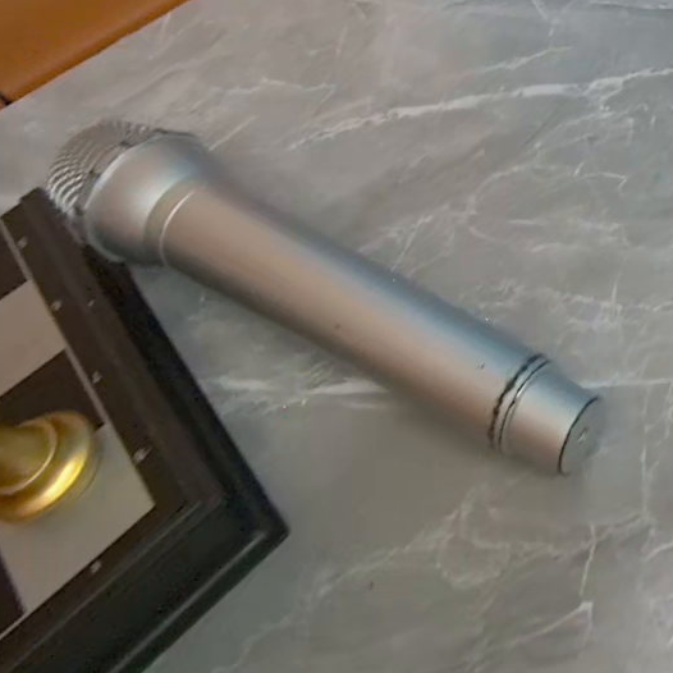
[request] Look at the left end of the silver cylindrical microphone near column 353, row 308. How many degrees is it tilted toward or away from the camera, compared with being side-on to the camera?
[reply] 37 degrees away from the camera
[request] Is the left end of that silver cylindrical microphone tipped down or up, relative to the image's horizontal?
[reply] Up
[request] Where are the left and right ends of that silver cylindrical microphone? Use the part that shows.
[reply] column 68, row 143 and column 590, row 444
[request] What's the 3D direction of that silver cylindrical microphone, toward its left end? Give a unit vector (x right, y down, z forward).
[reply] x=-0.69, y=-0.45, z=0.56
